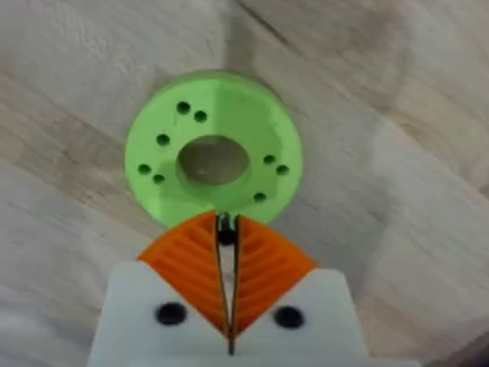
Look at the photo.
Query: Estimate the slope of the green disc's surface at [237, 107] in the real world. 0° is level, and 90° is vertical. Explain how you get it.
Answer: Normal (right, down, forward): [0.03, 0.48, -0.87]
Up: [0.03, 0.49, -0.87]
Result: 0 deg
